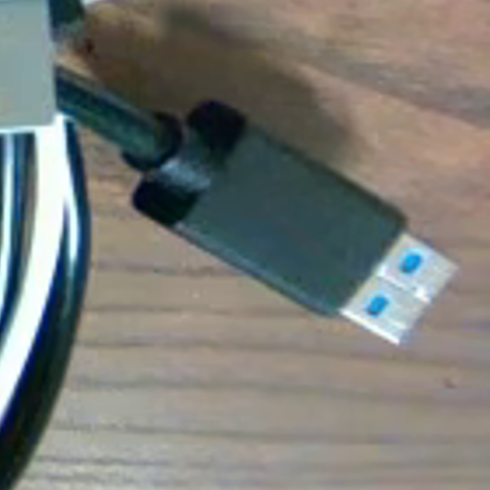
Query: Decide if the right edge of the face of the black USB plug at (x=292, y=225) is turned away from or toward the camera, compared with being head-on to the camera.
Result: Away.
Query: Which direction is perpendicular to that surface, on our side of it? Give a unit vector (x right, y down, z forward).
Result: x=0.65, y=0.36, z=-0.67
